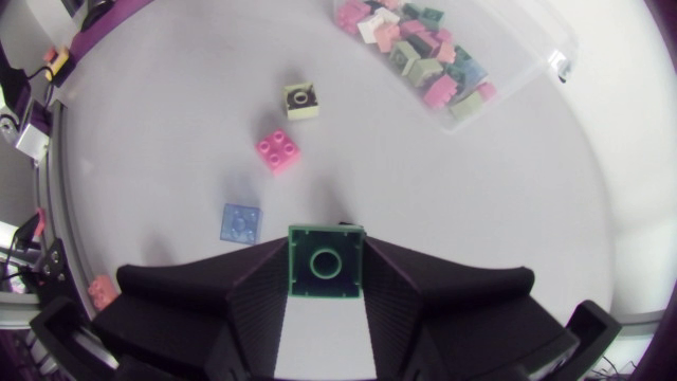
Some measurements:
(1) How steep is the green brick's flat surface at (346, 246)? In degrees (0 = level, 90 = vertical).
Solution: 15°
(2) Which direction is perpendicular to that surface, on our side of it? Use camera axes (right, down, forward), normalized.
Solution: [0.00, -0.02, -1.00]
